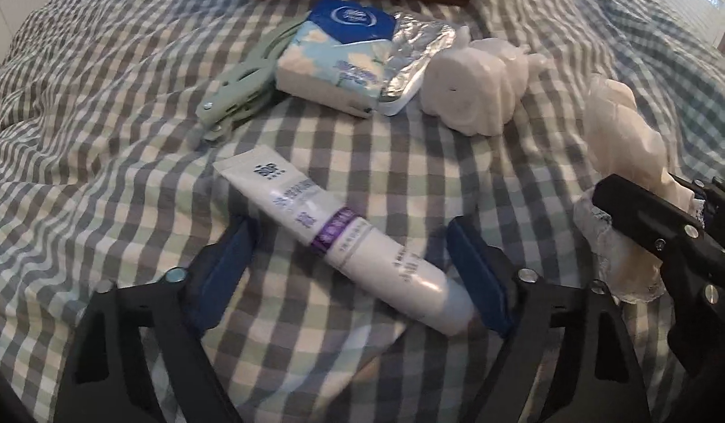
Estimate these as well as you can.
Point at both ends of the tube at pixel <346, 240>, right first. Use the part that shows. <470, 322> and <230, 145>
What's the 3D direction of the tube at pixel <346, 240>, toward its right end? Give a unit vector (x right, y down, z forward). x=0.80, y=0.57, z=-0.19
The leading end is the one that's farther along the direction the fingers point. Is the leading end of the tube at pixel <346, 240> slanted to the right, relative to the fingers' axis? No.
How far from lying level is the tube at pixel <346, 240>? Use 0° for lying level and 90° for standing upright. 1°.
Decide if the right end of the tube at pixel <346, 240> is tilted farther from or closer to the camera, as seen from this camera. Closer.
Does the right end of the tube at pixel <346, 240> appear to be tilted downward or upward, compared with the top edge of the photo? Down.
